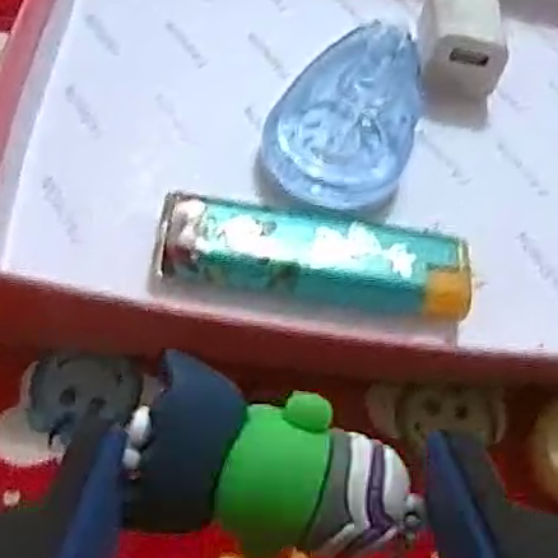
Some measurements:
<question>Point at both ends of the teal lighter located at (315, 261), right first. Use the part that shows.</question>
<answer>(472, 292) and (158, 229)</answer>
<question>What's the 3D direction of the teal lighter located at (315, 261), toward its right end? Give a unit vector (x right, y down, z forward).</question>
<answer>[0.98, 0.19, 0.09]</answer>
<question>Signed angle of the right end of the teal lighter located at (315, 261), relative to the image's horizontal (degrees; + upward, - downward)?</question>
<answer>-11</answer>
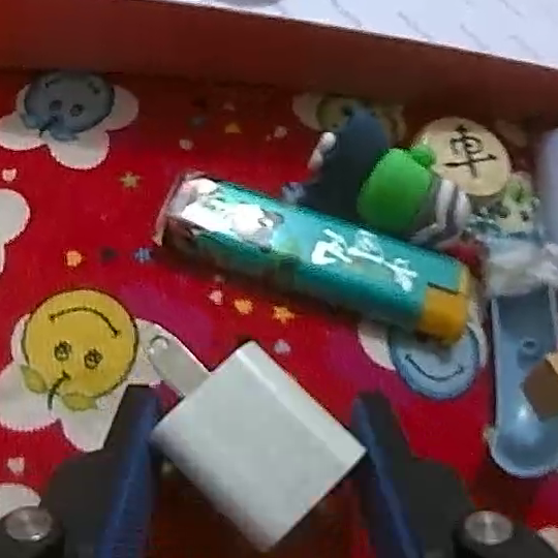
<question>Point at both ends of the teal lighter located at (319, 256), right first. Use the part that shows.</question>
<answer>(472, 311) and (165, 201)</answer>
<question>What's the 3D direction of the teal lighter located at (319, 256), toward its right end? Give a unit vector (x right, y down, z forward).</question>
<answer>[0.94, 0.33, 0.06]</answer>
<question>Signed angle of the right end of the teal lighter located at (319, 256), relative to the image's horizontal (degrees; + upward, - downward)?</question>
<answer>-20</answer>
